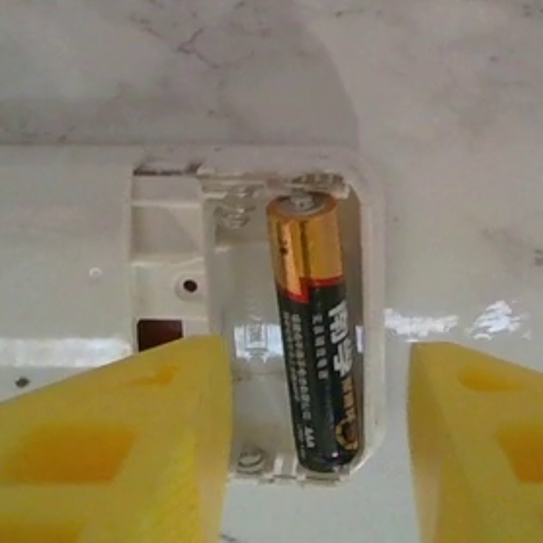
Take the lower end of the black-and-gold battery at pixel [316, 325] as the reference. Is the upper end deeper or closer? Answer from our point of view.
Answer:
Closer.
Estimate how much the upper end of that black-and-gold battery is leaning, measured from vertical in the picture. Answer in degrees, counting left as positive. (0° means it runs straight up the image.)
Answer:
6
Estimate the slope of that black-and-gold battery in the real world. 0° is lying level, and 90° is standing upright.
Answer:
5 degrees.
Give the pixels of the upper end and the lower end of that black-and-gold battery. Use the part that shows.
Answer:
[303, 192] and [331, 472]
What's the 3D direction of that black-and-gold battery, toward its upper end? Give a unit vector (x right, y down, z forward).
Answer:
(-0.11, -0.88, -0.46)
